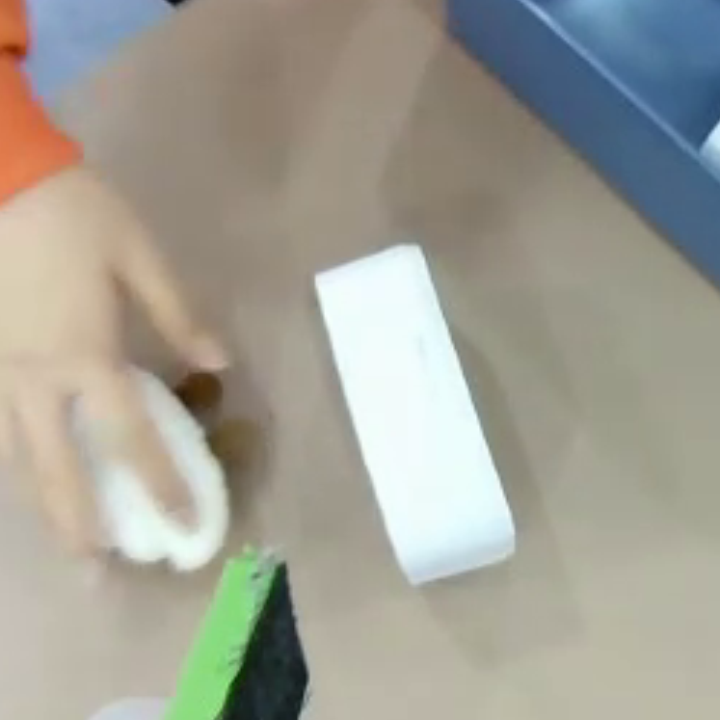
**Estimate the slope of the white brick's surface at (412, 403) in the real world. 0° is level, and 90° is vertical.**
1°.

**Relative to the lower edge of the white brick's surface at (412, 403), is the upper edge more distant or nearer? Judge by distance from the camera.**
More distant.

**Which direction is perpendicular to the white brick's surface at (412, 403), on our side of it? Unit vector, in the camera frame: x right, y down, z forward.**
[-0.13, -0.34, -0.93]

